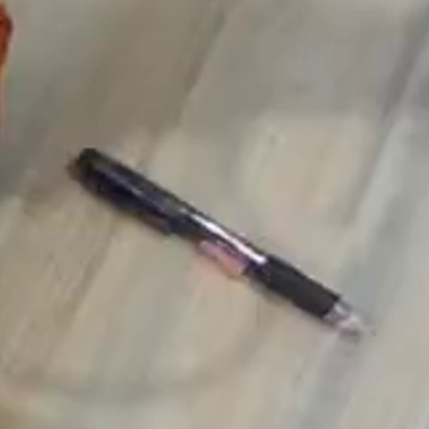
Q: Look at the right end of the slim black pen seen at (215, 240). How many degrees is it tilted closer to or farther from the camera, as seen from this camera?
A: 0 degrees
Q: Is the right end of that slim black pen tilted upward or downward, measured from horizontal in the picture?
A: down
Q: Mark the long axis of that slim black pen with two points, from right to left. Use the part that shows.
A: (367, 329) and (76, 159)
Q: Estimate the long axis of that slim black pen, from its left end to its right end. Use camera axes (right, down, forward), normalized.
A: x=0.83, y=0.56, z=-0.01
